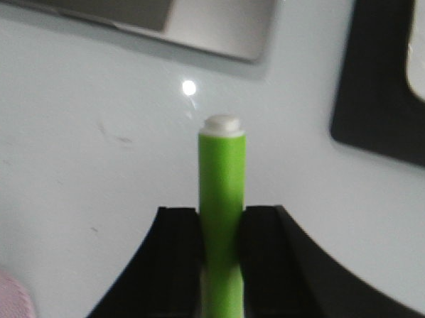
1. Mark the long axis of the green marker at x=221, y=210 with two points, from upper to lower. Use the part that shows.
x=220, y=115 and x=222, y=317
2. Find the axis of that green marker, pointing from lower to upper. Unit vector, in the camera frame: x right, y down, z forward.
(-0.02, -0.96, -0.29)
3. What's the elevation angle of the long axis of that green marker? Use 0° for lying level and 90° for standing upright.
32 degrees
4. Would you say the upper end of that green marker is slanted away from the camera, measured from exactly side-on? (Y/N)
N
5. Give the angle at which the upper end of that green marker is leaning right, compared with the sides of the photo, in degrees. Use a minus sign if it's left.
-1
